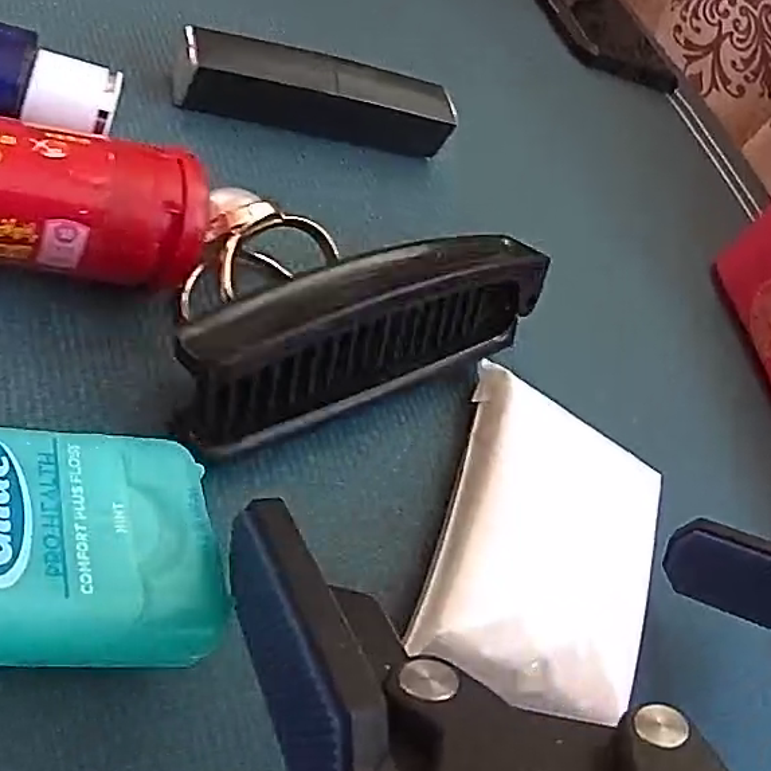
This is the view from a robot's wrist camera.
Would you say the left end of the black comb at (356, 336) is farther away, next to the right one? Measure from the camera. No.
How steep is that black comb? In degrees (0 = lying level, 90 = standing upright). 5°.
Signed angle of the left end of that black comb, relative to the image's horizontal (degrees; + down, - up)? 21
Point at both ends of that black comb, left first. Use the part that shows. (160, 406) and (548, 260)
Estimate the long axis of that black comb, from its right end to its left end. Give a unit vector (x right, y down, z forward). (-0.73, 0.30, -0.61)
